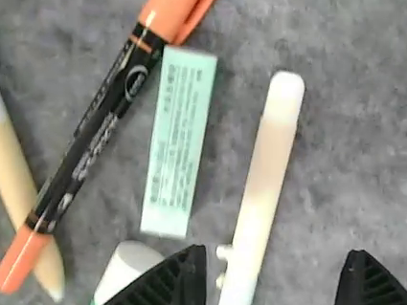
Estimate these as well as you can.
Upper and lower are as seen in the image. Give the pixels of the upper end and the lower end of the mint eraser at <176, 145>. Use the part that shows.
<191, 50> and <162, 236>

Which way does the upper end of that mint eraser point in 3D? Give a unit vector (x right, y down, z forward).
(0.17, -0.96, -0.21)

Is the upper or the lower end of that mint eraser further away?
Lower.

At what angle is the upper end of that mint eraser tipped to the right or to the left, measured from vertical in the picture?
9° right.

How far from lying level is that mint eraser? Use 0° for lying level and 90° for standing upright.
1°.

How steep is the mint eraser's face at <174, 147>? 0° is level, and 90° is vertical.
5°.

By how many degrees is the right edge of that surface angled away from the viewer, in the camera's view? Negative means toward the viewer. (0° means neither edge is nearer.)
-7

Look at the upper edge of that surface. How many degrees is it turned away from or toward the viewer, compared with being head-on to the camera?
11° toward.

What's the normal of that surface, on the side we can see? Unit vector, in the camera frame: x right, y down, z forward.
(-0.05, 0.20, -0.98)

